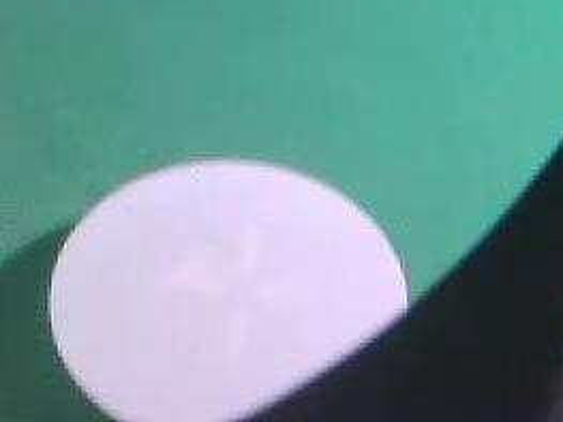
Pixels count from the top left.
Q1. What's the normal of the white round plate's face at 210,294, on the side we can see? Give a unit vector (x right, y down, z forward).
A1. (0.20, -0.63, -0.75)

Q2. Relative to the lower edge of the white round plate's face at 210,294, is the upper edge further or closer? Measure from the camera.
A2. further

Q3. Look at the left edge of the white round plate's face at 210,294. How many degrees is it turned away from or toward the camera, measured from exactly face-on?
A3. toward by 12°

